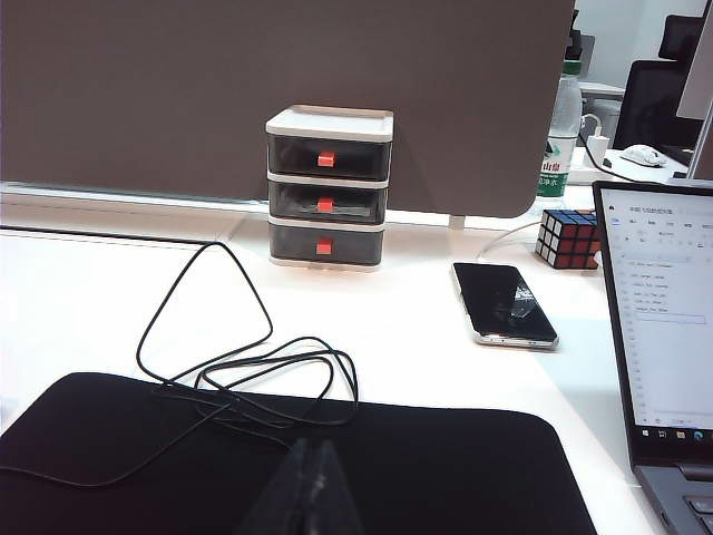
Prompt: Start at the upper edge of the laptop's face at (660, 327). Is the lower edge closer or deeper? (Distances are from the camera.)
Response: closer

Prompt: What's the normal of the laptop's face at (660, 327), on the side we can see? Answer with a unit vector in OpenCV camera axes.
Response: (-0.08, -0.39, -0.92)

